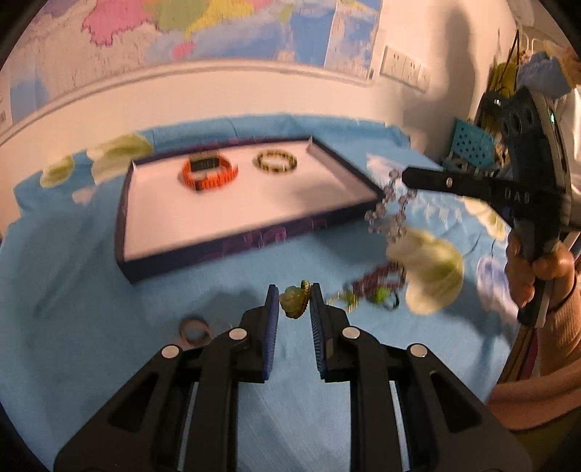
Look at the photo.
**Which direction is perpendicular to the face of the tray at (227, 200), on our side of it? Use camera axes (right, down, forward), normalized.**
[0.16, -0.69, -0.71]

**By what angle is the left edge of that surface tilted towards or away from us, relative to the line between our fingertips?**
towards by 9°

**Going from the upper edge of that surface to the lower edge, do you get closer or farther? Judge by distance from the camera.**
closer

